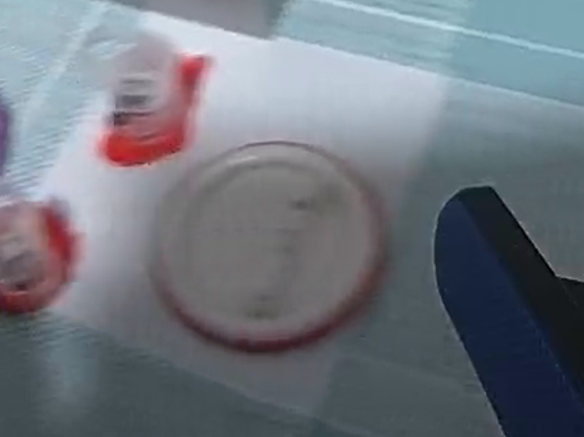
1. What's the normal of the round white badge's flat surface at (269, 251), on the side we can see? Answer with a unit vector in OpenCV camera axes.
(-0.13, -0.43, -0.89)
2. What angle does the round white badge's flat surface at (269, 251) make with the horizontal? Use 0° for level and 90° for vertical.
2 degrees
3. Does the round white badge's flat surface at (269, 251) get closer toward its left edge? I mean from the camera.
No
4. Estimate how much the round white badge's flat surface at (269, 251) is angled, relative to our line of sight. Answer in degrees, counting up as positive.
24
